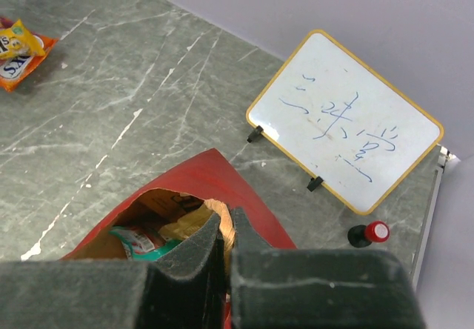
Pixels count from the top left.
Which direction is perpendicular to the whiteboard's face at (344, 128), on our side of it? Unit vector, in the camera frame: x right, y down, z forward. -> (-0.18, 0.06, -0.98)
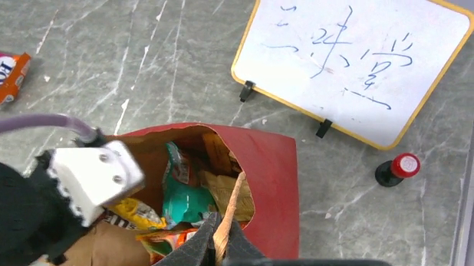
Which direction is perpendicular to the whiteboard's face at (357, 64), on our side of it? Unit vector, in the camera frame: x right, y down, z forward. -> (-0.29, 0.15, -0.95)
